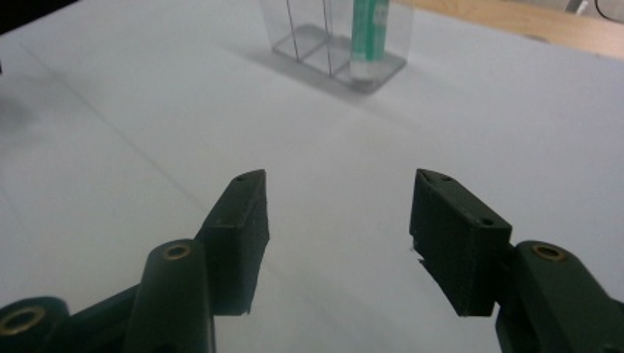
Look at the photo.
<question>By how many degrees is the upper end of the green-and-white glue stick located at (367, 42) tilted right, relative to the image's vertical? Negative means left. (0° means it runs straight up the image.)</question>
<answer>7</answer>
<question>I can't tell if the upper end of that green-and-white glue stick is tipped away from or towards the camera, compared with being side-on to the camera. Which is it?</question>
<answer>towards the camera</answer>
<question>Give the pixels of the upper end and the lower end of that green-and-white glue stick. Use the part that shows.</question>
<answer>(372, 0) and (363, 80)</answer>
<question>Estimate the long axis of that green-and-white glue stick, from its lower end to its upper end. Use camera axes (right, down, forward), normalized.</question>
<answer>(-0.03, -0.58, -0.81)</answer>
